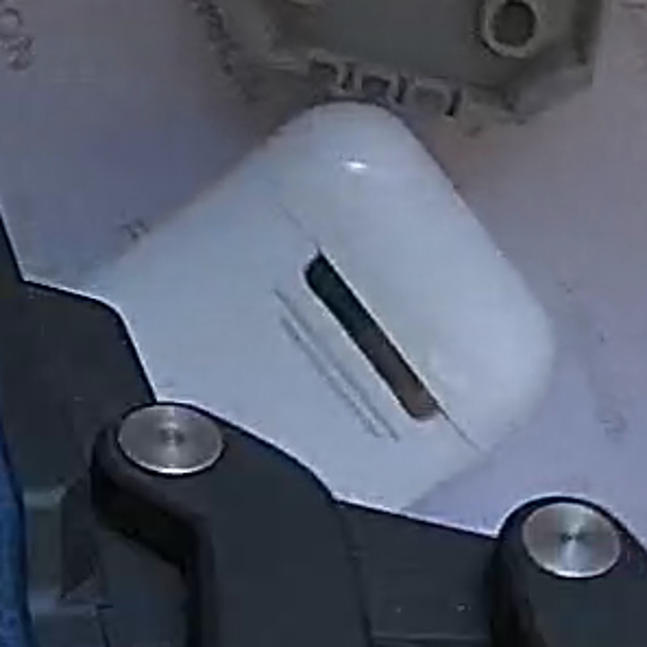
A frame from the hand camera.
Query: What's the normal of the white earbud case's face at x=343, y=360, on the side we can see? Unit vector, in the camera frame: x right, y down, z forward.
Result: [0.02, 0.30, -0.95]
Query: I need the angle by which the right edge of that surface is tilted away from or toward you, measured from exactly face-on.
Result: away from me by 2 degrees
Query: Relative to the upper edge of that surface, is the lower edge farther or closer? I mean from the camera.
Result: farther
